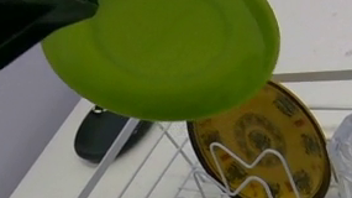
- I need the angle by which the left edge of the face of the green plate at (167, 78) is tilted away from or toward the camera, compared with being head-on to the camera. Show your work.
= Normal (right, down, forward): x=-0.08, y=0.46, z=-0.89
Result: 6 deg away from the camera.
